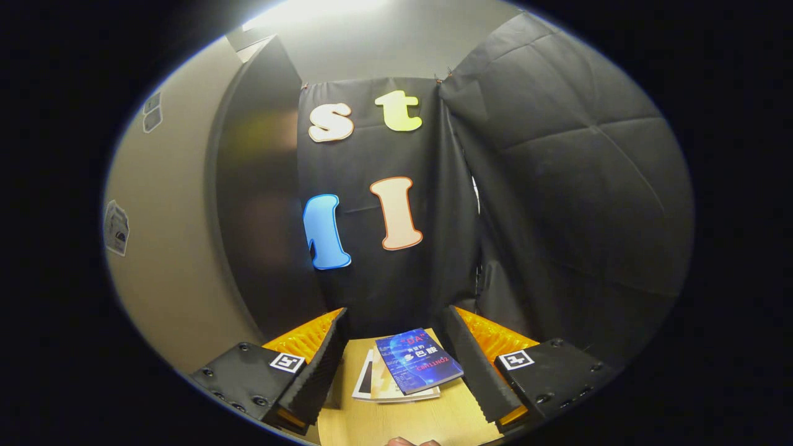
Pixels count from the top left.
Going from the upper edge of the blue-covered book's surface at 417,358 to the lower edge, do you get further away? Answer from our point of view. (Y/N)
N
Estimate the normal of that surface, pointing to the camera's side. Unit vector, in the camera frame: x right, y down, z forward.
(-0.19, -0.98, -0.11)
